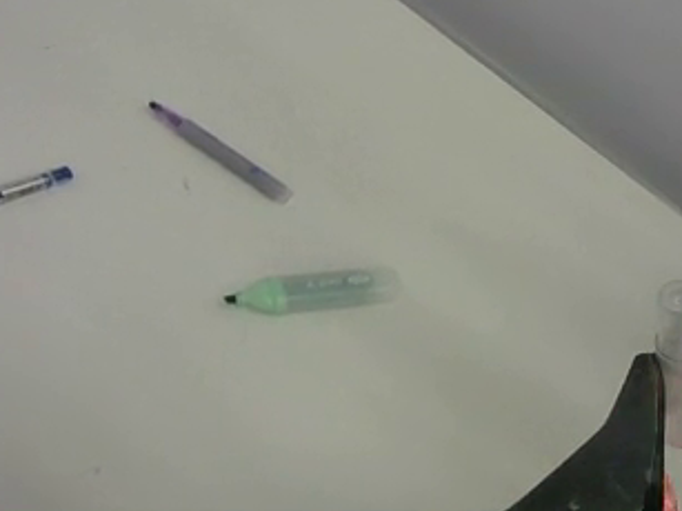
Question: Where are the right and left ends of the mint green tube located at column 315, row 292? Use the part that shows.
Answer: column 399, row 283 and column 225, row 301

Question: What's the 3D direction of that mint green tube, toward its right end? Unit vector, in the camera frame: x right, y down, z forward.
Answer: (0.93, -0.08, 0.36)

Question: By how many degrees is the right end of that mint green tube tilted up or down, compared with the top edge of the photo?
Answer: up by 6°

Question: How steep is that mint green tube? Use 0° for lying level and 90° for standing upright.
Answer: 1°

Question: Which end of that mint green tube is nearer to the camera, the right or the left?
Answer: the left end

